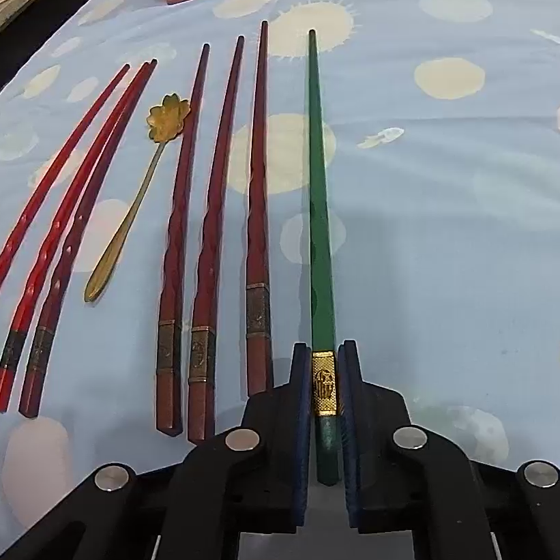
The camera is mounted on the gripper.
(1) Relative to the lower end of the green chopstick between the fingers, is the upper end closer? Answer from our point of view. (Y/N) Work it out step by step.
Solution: Ends: upper (311, 29); lower (330, 485)
Axis, lower to upper (right, down, forward): [0.02, -0.85, 0.53]
Result: N
